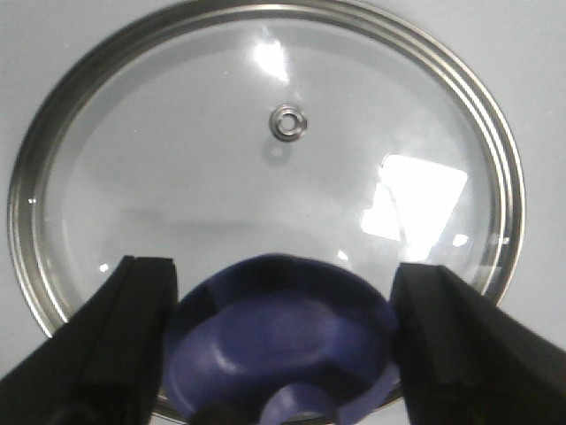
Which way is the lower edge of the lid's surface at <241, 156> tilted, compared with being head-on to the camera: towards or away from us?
Away
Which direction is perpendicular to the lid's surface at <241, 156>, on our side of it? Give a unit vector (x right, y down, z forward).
x=0.03, y=0.42, z=-0.91
